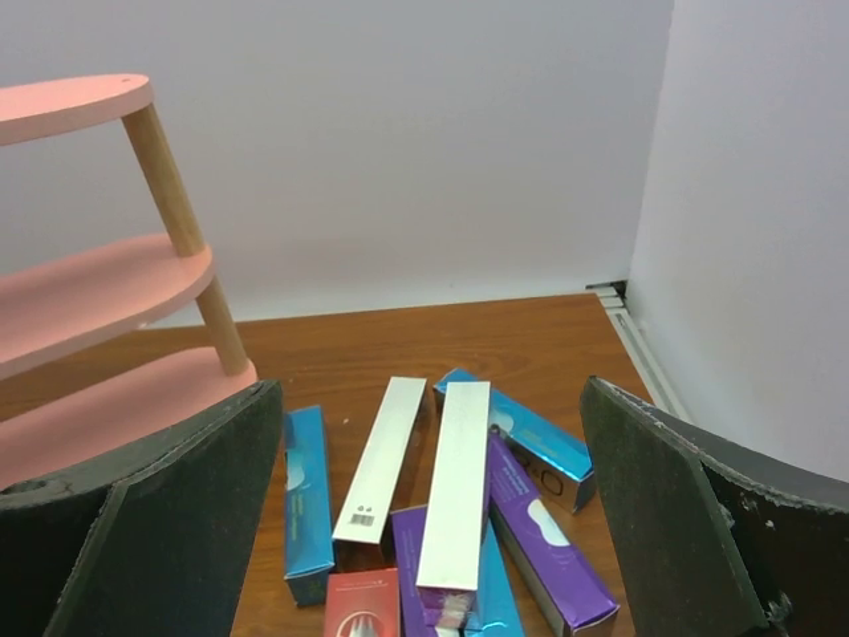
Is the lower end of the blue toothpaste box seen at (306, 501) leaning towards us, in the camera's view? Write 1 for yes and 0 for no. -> 1
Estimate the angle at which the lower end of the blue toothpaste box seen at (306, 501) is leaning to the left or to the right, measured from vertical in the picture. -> 1° to the right
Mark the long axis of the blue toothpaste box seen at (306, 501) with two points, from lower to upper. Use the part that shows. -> (308, 605) and (305, 407)
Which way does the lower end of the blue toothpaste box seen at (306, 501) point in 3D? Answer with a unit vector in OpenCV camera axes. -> [0.19, 0.56, -0.81]
